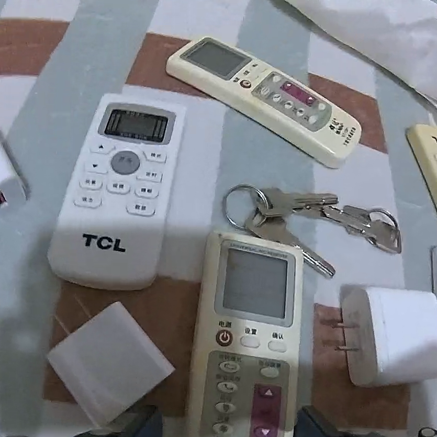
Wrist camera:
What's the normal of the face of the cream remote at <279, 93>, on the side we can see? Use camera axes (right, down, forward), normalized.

(0.23, -0.47, -0.85)

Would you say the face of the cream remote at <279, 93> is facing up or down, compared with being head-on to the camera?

Up.

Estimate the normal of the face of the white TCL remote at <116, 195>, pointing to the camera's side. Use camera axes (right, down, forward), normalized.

(0.25, -0.47, -0.85)

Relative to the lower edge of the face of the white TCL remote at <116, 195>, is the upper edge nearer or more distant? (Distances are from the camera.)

More distant.

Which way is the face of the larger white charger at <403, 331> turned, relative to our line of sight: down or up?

Up.

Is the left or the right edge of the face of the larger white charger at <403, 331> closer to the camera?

The left edge.

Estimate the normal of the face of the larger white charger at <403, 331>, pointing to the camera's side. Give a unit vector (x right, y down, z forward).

(0.27, -0.45, -0.85)

